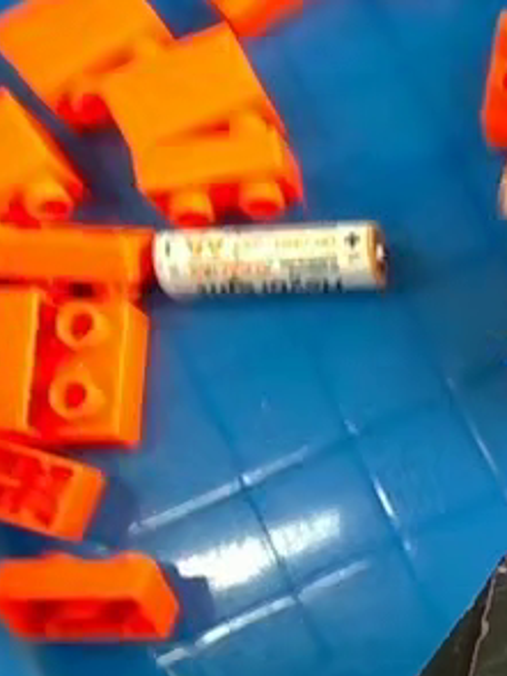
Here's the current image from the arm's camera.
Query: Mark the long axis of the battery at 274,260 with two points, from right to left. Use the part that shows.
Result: 386,255 and 154,265
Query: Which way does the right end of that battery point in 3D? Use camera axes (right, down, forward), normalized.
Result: x=0.95, y=-0.09, z=-0.29
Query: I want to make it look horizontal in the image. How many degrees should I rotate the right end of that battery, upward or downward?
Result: turn it downward by 2°
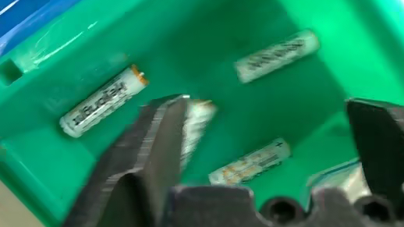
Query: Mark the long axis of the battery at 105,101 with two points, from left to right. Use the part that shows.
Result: 64,131 and 142,73
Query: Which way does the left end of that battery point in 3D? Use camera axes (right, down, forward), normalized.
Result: x=-0.80, y=0.60, z=0.09
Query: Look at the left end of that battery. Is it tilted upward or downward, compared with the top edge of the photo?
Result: downward
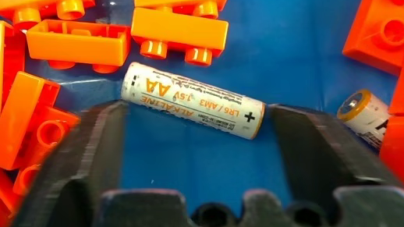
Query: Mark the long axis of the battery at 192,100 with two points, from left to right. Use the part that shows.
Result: 124,80 and 261,121
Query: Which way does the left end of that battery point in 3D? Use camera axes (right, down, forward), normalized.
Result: x=-0.95, y=-0.29, z=-0.12
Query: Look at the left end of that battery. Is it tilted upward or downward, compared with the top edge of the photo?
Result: upward
